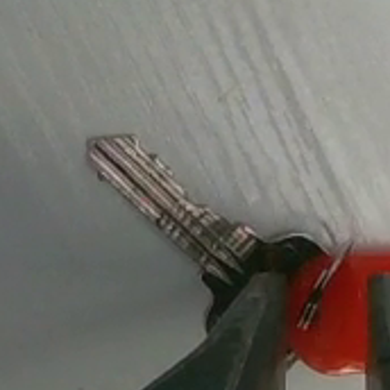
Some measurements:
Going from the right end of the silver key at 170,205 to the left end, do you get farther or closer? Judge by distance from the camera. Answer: closer
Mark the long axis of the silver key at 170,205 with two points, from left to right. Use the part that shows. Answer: 93,137 and 246,272
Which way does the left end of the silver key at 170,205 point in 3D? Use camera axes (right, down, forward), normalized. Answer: x=-0.70, y=-0.64, z=-0.31
